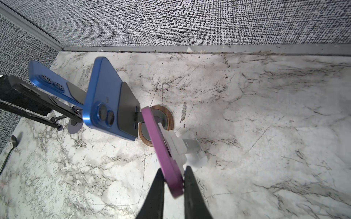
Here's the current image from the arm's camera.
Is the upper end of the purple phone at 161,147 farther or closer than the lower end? farther
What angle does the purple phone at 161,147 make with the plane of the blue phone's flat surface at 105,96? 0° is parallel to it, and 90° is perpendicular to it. 24 degrees
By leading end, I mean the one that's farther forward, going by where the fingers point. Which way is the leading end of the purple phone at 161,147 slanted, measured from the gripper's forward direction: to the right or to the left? left
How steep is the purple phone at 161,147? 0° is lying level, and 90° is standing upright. 7 degrees
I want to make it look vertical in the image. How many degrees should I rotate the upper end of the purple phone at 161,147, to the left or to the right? turn it 23 degrees right
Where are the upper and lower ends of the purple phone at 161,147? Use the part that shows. 144,107 and 180,195
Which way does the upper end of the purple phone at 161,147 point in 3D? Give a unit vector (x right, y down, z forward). x=-0.46, y=-0.83, z=0.32
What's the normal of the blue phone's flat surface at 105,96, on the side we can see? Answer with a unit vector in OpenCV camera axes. x=1.00, y=-0.06, z=0.01
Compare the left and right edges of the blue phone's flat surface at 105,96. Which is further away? right
